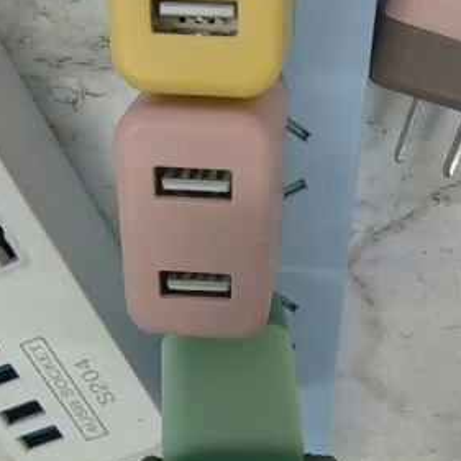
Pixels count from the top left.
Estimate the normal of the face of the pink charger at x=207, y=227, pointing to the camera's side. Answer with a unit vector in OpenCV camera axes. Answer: [-0.08, 0.38, -0.92]
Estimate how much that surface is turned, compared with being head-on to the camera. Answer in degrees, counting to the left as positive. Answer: 7
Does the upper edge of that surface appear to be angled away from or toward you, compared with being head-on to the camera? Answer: toward me
